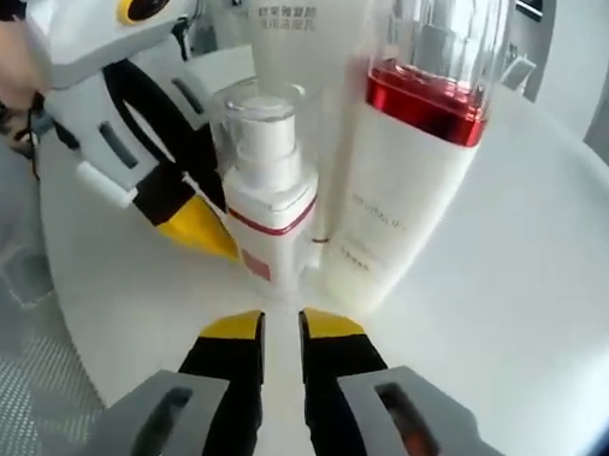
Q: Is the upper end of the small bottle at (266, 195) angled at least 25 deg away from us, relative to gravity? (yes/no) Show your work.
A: Ends: upper (252, 94); lower (281, 296)
Axis, lower to upper (right, down, forward): [-0.04, -0.77, -0.63]
Up: [0.04, -0.62, -0.79]
Result: No
